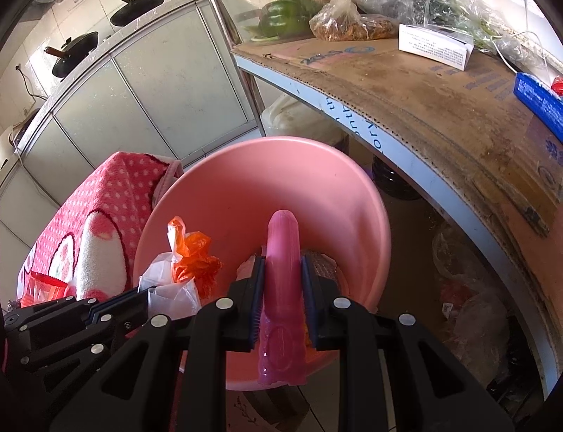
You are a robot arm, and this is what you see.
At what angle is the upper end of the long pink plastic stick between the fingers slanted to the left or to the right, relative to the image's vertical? 0 degrees
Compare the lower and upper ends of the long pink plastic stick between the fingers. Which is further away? Upper
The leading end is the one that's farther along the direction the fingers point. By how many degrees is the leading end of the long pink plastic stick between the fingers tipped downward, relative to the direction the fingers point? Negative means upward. -41
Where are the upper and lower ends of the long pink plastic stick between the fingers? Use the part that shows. (284, 210) and (282, 385)
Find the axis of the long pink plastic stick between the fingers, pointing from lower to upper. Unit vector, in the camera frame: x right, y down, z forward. (0.01, -0.85, 0.53)
